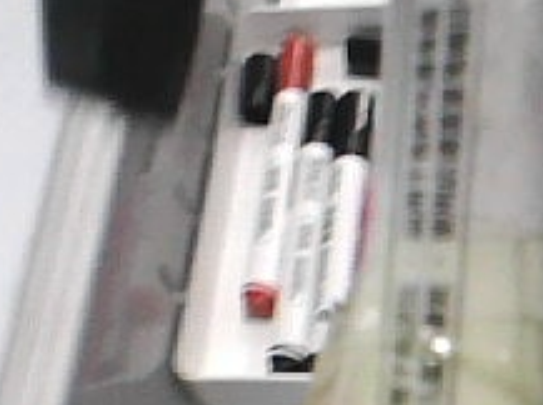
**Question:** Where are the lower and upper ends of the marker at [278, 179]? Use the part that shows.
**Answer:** [255, 318] and [301, 32]

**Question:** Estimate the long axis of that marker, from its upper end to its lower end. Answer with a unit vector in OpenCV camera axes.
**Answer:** [-0.14, 0.77, -0.63]

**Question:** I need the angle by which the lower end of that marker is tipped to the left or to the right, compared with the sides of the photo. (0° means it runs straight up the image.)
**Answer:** 9 deg to the left

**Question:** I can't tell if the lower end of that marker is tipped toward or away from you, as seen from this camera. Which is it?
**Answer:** toward me

